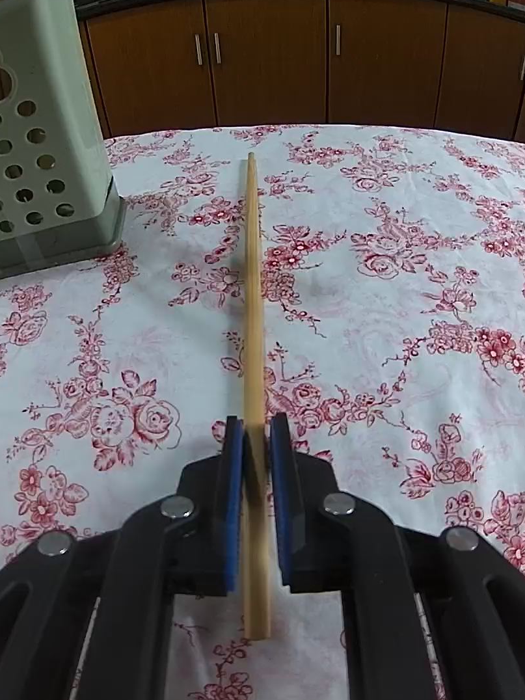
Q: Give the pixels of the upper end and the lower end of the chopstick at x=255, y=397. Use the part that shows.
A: x=252, y=152 and x=257, y=639
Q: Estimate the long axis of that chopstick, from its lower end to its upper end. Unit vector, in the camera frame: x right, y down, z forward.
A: x=-0.02, y=-0.80, z=0.60
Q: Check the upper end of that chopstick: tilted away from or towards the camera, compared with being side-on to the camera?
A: away from the camera
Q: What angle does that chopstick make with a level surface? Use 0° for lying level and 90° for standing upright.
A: 0 deg
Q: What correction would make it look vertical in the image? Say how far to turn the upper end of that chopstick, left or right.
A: turn it 1 deg right
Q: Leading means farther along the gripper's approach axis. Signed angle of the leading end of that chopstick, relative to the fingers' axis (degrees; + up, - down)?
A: 36
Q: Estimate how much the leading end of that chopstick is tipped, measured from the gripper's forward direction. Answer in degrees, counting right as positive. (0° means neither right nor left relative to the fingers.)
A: -1
